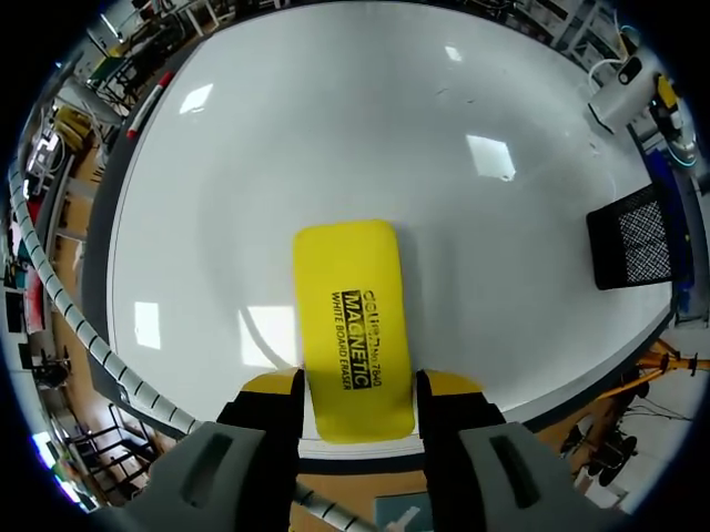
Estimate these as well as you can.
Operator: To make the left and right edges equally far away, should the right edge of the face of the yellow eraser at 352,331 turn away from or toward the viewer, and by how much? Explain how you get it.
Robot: Normal (right, down, forward): (-0.04, -0.15, -0.99)
Result: turn it 3° away from the viewer
